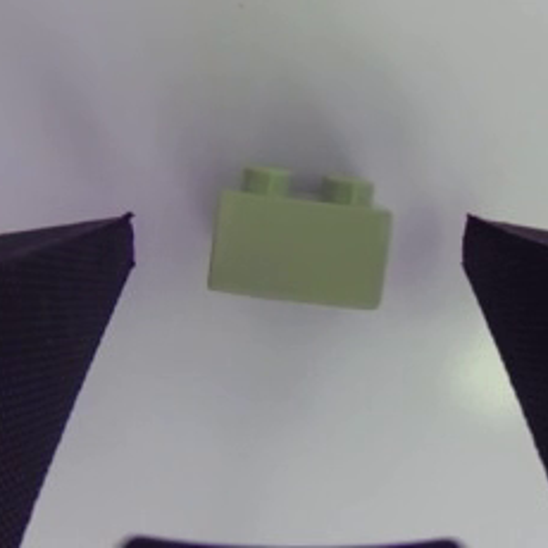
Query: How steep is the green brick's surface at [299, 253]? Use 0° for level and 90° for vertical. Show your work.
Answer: Normal (right, down, forward): [-0.06, 0.20, -0.98]
Up: [-0.05, 0.22, -0.98]
Result: 1 degree.
